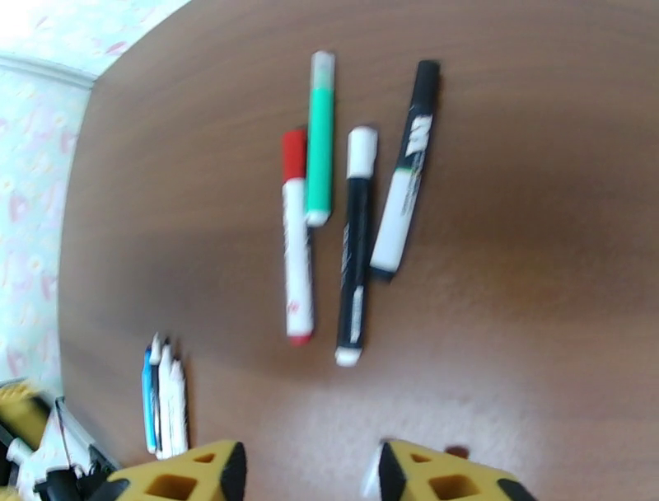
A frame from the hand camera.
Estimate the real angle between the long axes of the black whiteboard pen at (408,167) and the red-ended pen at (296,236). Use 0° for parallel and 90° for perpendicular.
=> 21 degrees.
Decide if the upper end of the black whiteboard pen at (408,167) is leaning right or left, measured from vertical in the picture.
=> Right.
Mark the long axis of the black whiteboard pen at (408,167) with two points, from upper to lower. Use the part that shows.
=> (432,60) and (379,277)
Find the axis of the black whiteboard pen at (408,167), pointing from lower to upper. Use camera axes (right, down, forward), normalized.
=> x=0.27, y=-0.96, z=-0.04
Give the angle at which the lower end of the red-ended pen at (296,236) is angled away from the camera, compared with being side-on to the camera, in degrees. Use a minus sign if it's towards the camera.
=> -11
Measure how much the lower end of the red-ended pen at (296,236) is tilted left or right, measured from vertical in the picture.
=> Right by 3 degrees.
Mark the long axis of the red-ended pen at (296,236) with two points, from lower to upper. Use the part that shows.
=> (302,345) and (291,129)
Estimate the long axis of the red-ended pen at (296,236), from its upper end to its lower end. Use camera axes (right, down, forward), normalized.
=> x=0.06, y=0.99, z=-0.13
